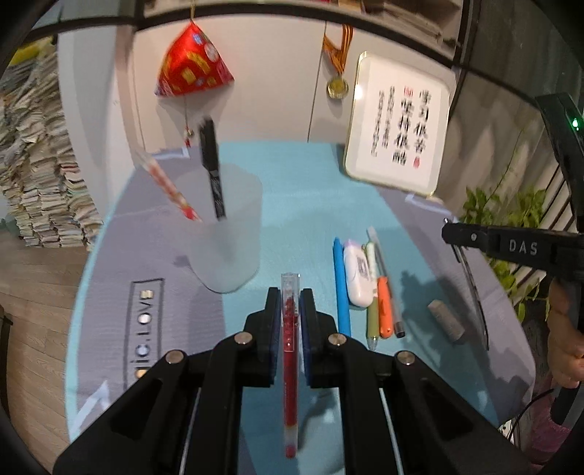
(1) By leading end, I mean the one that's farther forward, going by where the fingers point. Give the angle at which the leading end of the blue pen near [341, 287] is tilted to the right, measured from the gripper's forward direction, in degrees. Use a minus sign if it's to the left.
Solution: 2
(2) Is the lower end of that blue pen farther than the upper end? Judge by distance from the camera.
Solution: no
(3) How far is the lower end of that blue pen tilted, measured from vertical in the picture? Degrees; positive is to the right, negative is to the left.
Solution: 5
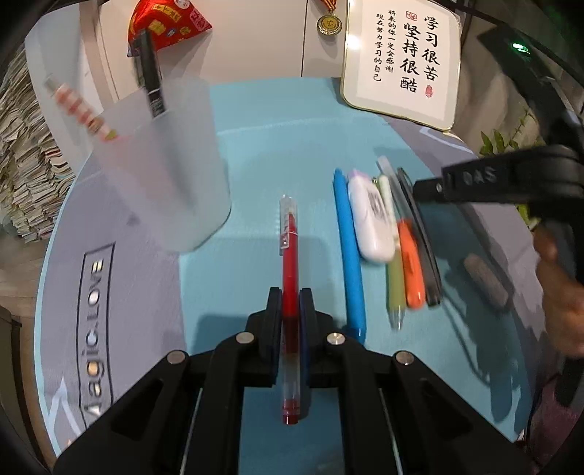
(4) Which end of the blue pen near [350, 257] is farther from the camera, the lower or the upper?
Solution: upper
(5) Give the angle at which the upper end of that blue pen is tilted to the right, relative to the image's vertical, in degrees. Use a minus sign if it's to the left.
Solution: -7
